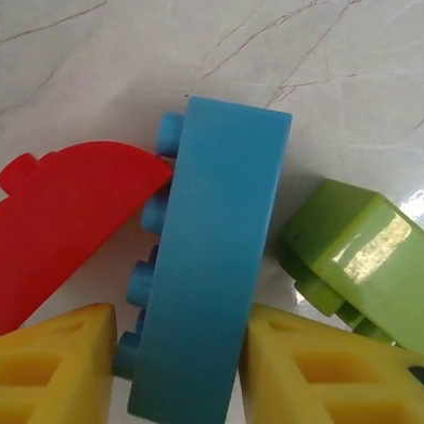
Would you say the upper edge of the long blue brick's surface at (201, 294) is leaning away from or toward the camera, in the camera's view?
toward
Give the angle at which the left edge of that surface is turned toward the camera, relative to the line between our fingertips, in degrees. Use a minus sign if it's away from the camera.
-6
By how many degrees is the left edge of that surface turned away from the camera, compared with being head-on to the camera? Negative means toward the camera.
3
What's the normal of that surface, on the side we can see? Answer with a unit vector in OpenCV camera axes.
(-0.02, 0.15, -0.99)
